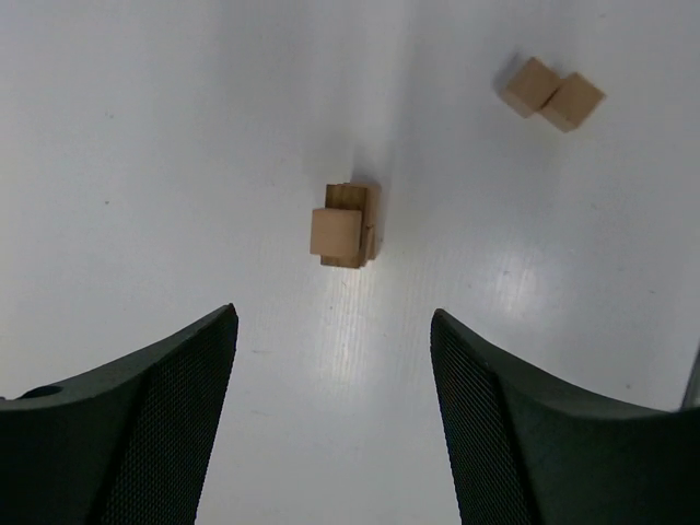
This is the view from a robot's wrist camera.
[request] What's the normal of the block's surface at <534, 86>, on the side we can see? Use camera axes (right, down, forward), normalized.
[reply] (-0.18, 0.17, -0.97)
